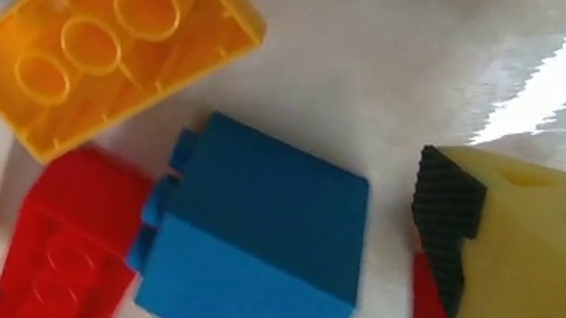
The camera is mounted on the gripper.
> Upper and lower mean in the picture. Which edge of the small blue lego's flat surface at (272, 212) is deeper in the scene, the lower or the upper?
The upper edge
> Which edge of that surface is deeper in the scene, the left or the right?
The right edge
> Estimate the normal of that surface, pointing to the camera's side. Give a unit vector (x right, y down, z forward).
[0.31, -0.62, -0.72]
